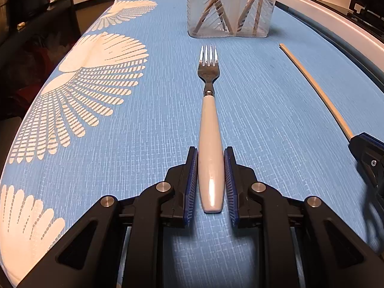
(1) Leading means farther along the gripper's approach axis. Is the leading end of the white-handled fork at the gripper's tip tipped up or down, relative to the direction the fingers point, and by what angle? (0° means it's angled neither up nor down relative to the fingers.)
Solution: 26 degrees up
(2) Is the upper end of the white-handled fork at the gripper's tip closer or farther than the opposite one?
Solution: farther
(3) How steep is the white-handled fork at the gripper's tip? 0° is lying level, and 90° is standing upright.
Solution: 4 degrees
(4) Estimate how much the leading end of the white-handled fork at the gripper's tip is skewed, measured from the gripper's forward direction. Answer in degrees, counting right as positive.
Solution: -1
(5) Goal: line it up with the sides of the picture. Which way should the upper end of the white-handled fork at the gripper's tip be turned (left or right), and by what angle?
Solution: turn it 1 degree right
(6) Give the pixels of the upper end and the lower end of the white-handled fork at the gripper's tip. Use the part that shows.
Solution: (208,46) and (211,212)
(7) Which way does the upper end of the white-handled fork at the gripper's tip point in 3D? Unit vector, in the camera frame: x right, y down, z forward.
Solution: (0.05, -0.80, 0.60)
